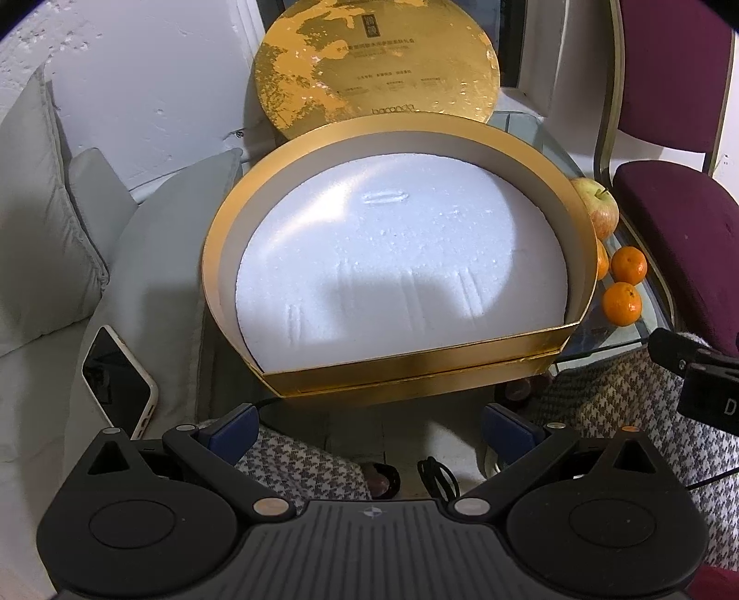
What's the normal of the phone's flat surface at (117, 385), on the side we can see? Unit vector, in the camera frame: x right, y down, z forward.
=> [-0.21, -0.40, -0.89]
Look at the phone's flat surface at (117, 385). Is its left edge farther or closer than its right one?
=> farther
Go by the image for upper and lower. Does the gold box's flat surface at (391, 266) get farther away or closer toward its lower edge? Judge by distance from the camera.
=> closer
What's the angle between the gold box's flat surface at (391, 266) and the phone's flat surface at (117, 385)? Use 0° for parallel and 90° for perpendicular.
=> 9 degrees
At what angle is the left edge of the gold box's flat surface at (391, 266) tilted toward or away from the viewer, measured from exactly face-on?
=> away by 5 degrees
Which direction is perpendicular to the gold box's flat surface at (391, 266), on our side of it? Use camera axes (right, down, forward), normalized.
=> [-0.13, -0.52, -0.85]
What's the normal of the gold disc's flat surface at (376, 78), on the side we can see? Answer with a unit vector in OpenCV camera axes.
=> [0.03, 0.19, -0.98]
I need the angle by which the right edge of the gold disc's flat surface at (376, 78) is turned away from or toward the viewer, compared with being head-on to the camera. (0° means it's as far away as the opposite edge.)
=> away by 3 degrees
